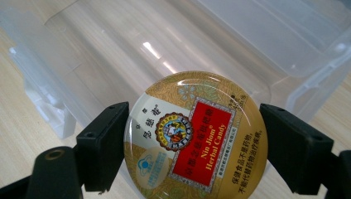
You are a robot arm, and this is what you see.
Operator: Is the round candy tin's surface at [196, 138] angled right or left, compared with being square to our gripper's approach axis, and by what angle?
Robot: 1 degree right
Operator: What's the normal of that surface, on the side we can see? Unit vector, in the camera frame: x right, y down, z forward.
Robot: x=0.02, y=-0.18, z=-0.98
